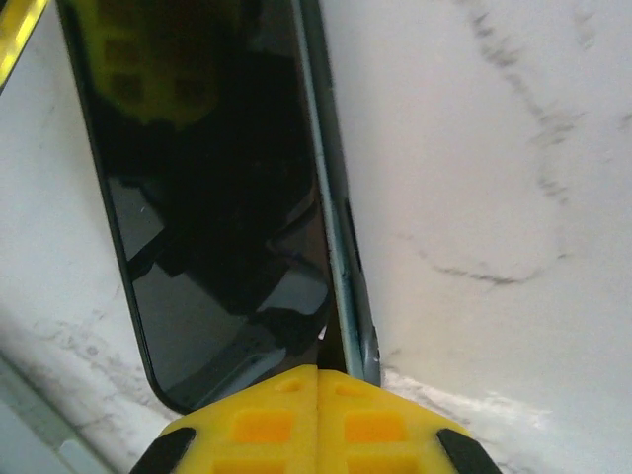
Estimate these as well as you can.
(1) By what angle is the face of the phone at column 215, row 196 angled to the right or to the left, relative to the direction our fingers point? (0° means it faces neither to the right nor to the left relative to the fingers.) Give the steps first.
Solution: Normal (right, down, forward): x=-0.31, y=0.22, z=-0.92
Fingers: x=0.01, y=-0.41, z=0.91
Result: To the left by 18 degrees
